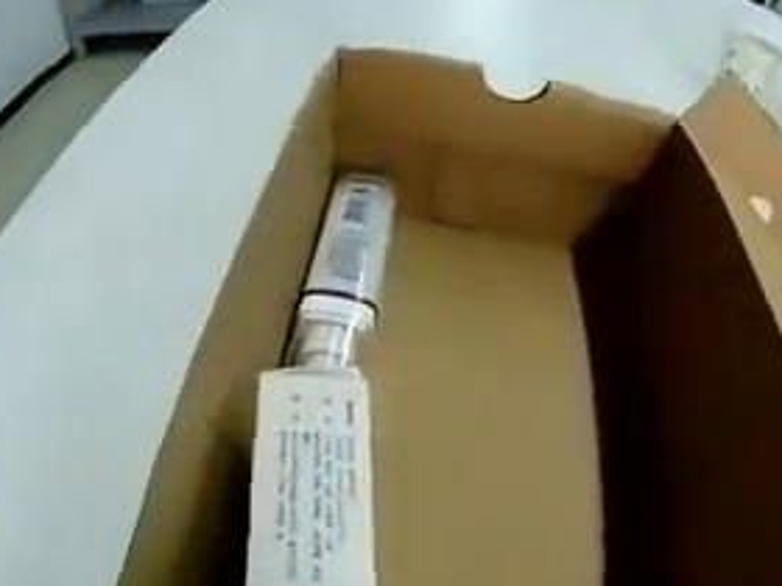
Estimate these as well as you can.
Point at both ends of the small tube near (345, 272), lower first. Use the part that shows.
(320, 371) and (371, 174)
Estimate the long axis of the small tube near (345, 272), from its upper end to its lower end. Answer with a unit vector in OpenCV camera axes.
x=-0.14, y=0.74, z=-0.66
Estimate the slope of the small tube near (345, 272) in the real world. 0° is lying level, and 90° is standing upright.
3 degrees
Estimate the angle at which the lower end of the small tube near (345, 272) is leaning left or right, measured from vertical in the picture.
14 degrees left
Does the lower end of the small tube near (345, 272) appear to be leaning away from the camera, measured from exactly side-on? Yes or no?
no
